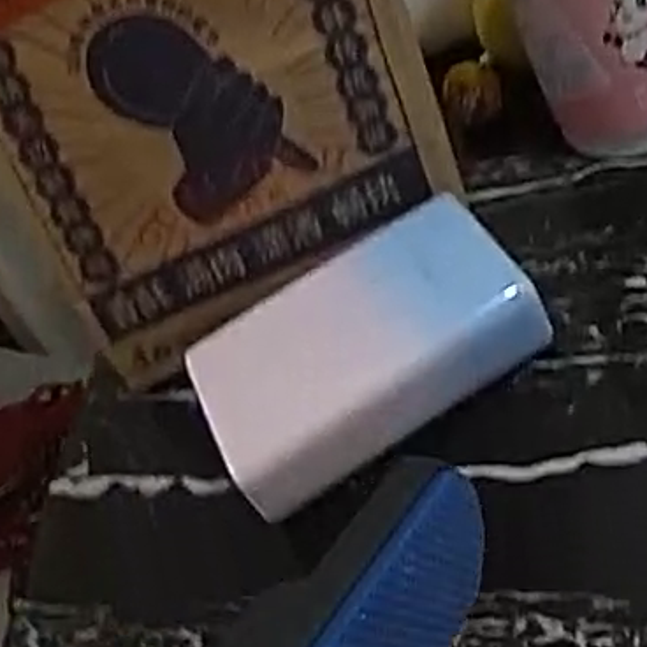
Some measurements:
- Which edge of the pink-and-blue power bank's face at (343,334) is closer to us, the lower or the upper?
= The lower edge.
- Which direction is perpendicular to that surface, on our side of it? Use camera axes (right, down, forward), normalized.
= [-0.39, -0.63, -0.67]
